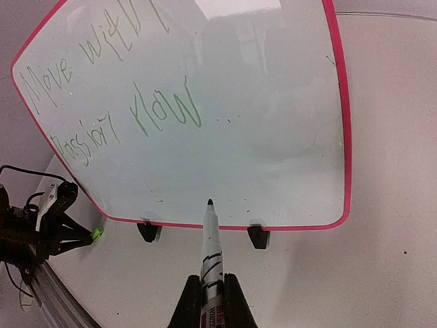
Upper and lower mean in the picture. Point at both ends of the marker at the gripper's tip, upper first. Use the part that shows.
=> (211, 199) and (211, 327)
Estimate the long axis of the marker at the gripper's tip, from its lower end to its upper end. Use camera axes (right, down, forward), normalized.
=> [-0.03, -0.43, 0.90]
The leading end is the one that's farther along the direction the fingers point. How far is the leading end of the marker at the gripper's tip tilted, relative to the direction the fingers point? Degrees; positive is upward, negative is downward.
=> -1
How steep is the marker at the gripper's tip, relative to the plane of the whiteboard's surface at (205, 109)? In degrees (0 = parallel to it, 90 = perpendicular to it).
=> 65°
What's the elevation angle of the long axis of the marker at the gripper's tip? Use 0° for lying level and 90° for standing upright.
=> 29°
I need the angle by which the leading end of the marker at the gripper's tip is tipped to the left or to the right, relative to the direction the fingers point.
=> 0°
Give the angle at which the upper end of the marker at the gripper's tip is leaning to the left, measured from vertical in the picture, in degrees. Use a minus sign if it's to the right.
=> 0
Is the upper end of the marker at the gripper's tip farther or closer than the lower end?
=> farther
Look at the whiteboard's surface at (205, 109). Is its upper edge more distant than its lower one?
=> no
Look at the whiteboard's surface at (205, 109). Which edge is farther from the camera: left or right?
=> left
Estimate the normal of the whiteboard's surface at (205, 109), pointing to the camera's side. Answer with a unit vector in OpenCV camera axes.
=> [-0.29, 0.64, -0.71]
